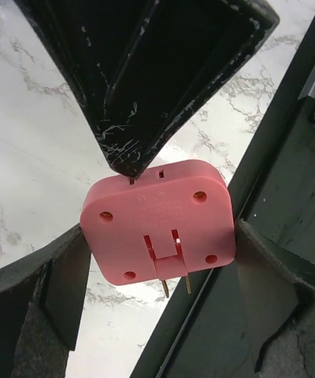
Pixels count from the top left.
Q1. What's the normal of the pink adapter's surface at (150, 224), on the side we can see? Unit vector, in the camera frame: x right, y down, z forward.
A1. (0.01, 0.50, -0.87)

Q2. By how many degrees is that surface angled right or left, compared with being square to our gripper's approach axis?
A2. Right by 2 degrees.

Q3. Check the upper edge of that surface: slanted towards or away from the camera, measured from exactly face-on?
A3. Towards.

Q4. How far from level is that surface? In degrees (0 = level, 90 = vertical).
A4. 30 degrees.

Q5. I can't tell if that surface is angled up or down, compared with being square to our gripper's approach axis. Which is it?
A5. Up.

